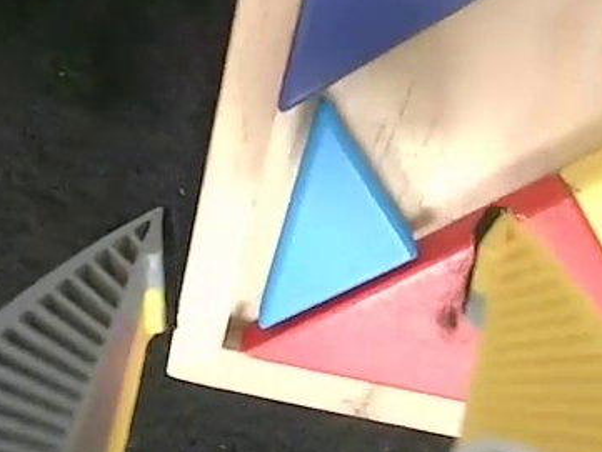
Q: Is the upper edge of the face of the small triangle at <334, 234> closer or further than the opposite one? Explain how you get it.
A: Normal (right, down, forward): x=-0.01, y=0.54, z=-0.84
Result: Closer.
